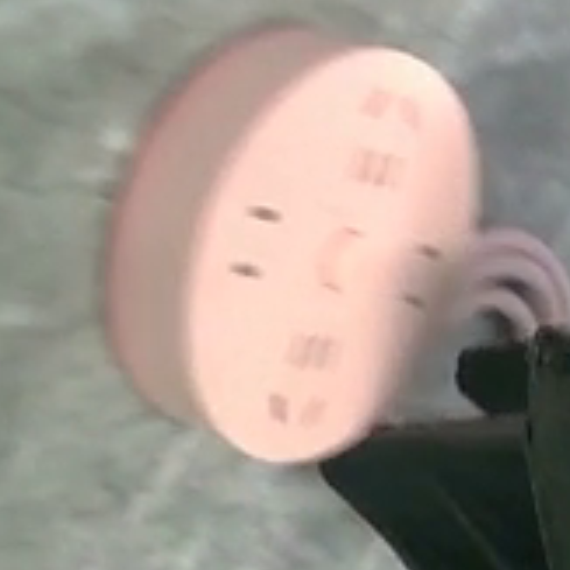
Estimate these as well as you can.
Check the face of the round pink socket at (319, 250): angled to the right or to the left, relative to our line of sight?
right
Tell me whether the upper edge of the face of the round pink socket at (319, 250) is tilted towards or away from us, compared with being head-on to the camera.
towards
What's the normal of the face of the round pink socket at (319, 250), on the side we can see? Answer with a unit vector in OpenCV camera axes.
x=0.72, y=0.29, z=-0.62
